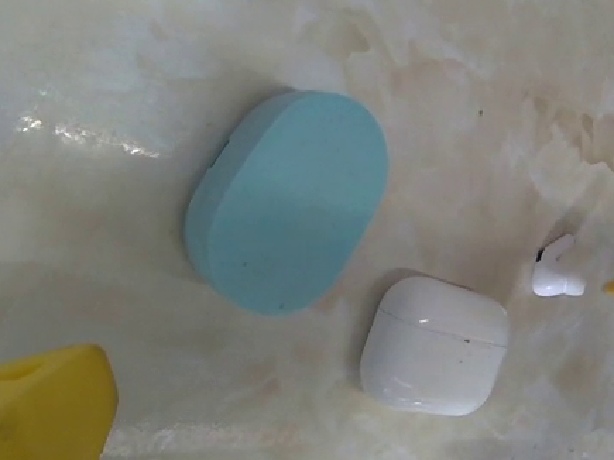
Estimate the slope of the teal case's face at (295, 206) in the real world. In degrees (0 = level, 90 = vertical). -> 1°
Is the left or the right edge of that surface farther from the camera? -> Right
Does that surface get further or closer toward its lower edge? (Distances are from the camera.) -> Further
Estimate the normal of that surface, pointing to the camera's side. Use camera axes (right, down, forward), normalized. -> (0.51, 0.21, -0.84)
